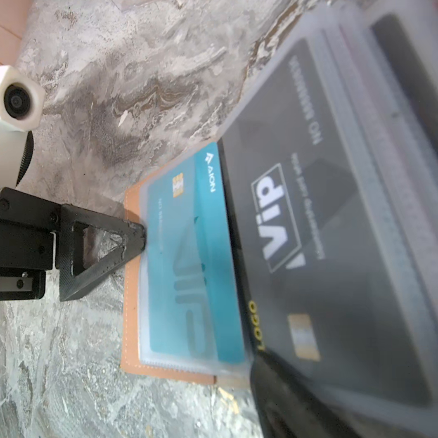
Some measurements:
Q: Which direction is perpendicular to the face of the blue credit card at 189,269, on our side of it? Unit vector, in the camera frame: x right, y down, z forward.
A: x=-0.62, y=-0.15, z=-0.77
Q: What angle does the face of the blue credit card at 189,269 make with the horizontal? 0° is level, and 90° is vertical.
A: 6°
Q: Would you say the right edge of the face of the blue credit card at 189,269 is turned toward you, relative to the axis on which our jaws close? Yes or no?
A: yes
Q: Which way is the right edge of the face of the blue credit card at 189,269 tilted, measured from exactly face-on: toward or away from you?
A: toward
